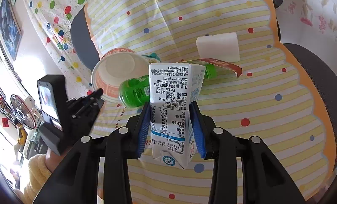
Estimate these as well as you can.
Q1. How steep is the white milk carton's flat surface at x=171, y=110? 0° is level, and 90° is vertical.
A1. 55 deg

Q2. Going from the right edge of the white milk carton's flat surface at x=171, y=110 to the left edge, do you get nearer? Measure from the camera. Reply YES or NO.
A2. NO

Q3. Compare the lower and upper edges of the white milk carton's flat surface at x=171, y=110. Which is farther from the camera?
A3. lower

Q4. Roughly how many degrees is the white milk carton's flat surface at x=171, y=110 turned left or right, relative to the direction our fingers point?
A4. left by 22 deg

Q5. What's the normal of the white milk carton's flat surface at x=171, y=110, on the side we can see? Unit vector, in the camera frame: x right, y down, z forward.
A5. x=-0.38, y=0.28, z=-0.88

